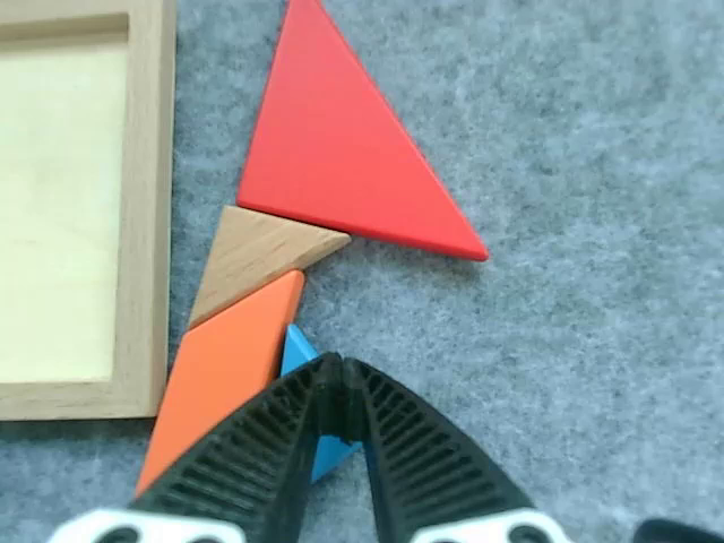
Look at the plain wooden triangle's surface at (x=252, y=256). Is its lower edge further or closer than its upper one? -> Closer
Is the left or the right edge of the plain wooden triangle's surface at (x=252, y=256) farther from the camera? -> The left edge
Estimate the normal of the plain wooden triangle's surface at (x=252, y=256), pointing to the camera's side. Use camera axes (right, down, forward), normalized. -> x=-0.12, y=-0.15, z=-0.98
